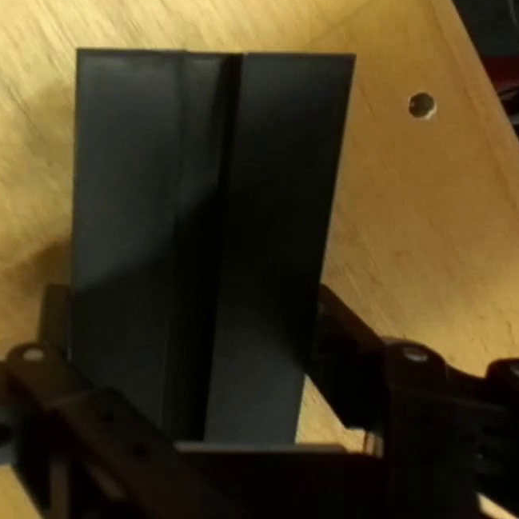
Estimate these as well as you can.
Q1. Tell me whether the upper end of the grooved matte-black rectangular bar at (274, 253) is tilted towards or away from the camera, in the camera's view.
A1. Towards

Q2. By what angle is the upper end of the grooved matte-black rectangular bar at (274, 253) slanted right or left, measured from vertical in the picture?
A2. 7 degrees right

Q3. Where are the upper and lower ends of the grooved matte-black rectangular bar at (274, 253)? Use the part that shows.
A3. (299, 54) and (249, 450)

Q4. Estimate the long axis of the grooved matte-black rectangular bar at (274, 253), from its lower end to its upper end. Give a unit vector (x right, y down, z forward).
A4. [0.11, -0.94, -0.32]

